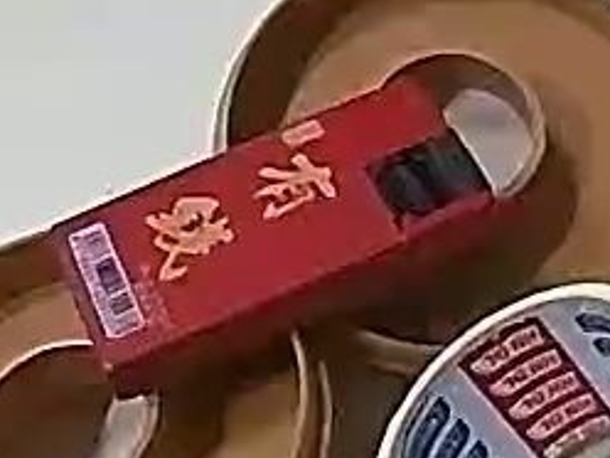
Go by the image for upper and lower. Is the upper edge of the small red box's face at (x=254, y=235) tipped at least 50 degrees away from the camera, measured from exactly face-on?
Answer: no
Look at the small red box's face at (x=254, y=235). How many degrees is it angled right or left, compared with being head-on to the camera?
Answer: left by 12 degrees
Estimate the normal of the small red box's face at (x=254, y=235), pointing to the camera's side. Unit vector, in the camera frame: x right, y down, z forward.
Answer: x=-0.14, y=-0.59, z=-0.80
